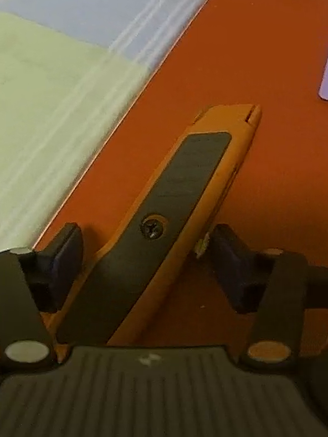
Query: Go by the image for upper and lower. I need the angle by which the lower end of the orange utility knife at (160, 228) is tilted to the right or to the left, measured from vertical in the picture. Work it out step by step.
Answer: Ends: lower (75, 356); upper (242, 96)
Result: 33 degrees left.
